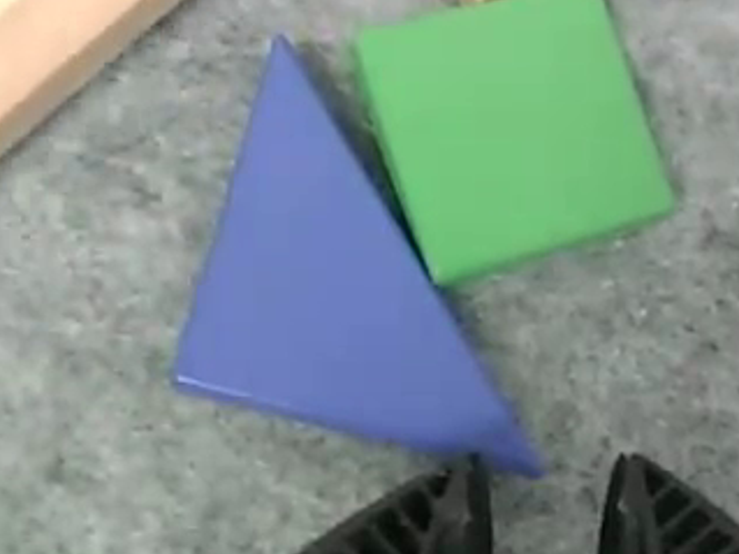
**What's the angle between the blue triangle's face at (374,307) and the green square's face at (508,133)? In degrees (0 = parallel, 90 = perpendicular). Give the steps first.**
Normal (right, down, forward): [0.01, -0.16, -0.99]
Other normal: [0.03, -0.16, -0.99]
Result: 1°

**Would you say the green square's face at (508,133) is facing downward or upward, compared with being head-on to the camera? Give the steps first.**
Normal (right, down, forward): [0.03, -0.16, -0.99]
Result: up

